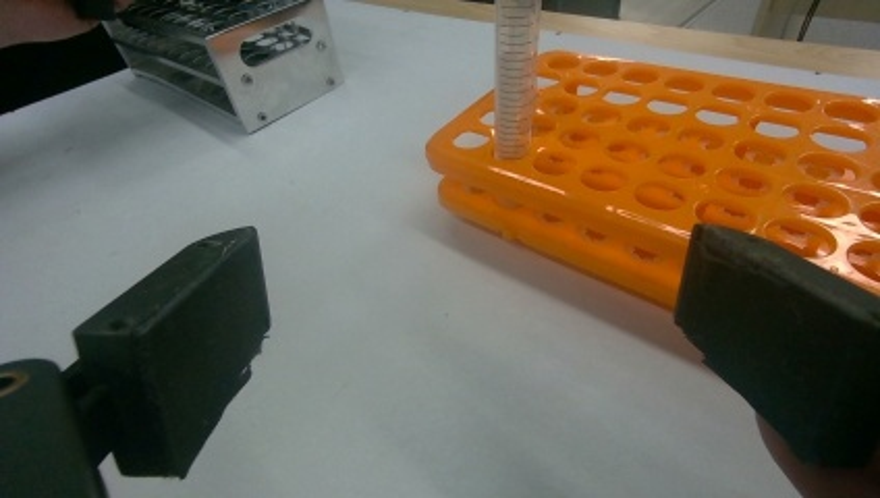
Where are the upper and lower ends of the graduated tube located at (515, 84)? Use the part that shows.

(520, 0) and (511, 159)

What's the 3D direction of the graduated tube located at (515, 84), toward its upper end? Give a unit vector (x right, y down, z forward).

[-0.06, -0.69, -0.72]

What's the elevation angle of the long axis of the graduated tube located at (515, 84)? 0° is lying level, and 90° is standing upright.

86 degrees

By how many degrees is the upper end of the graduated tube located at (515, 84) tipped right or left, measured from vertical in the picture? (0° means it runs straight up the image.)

Right by 3 degrees

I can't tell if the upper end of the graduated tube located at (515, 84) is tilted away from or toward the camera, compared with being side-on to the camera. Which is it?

Toward the camera

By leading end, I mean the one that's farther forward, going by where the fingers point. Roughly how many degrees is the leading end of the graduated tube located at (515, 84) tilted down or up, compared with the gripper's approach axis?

Down by 62 degrees

